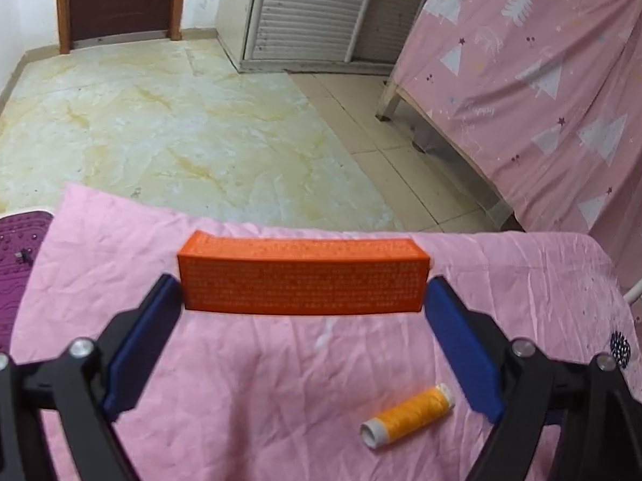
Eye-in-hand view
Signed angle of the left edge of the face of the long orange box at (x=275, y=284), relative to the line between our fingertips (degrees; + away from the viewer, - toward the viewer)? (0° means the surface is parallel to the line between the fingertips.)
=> -1
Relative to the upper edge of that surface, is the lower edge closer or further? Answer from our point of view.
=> further
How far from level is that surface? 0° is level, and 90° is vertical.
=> 56 deg
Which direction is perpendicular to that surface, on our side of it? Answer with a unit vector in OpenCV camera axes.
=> [0.09, 0.34, -0.94]
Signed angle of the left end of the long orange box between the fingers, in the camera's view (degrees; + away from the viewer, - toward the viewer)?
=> -3
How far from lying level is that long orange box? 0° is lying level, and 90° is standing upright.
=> 10 deg
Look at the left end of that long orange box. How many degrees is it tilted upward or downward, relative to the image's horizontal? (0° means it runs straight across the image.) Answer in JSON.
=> {"direction": "up", "degrees": 2}
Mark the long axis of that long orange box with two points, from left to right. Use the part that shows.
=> (x=176, y=269) and (x=431, y=278)
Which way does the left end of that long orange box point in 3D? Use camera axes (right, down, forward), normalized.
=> [-1.00, -0.04, -0.09]
